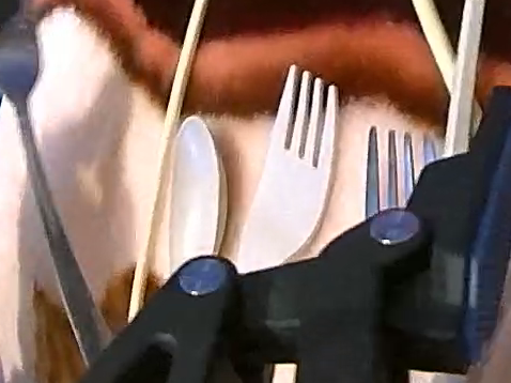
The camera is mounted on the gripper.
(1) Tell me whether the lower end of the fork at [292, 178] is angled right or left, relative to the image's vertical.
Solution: Left.
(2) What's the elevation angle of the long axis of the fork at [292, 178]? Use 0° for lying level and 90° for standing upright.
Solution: 2 deg.
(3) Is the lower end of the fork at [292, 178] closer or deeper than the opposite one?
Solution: Deeper.
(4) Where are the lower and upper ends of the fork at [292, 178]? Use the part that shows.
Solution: [264, 279] and [325, 77]
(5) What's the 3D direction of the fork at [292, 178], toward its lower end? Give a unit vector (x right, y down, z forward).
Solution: [-0.31, 0.92, 0.26]
